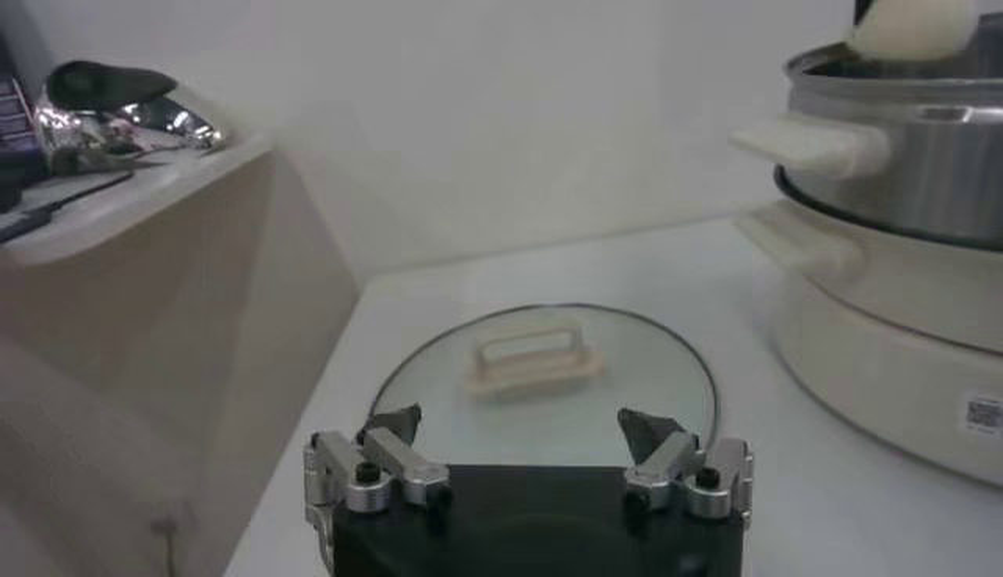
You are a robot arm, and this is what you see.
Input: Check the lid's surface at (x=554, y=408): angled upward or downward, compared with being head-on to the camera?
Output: Up.
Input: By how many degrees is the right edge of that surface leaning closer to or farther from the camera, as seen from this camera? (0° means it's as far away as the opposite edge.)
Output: 9 degrees closer.
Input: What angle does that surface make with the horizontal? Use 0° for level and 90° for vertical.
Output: 1 degree.
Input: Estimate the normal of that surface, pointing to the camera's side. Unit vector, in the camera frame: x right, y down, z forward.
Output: x=-0.16, y=-0.86, z=-0.48
